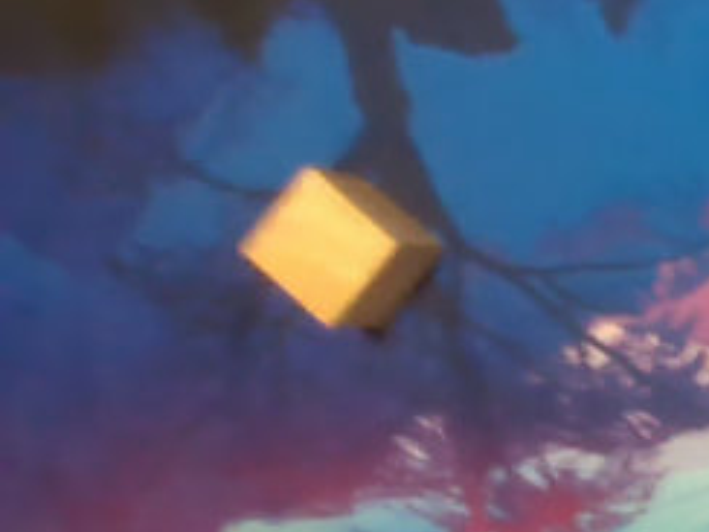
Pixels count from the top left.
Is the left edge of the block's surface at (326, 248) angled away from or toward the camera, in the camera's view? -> Away from the camera.
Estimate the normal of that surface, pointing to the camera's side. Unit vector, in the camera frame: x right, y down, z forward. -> x=-0.45, y=0.02, z=-0.89
